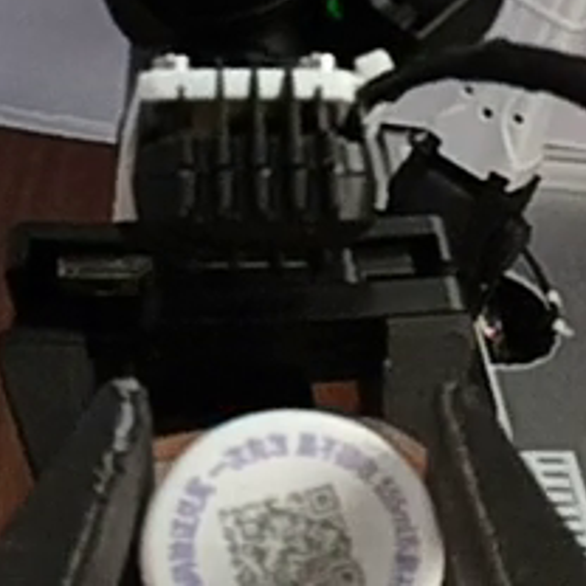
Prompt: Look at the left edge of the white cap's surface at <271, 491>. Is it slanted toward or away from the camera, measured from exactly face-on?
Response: Toward

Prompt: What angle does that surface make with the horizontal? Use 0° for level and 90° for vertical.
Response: 29°

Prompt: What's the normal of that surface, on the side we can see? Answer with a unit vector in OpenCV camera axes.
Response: x=0.16, y=-0.26, z=-0.95

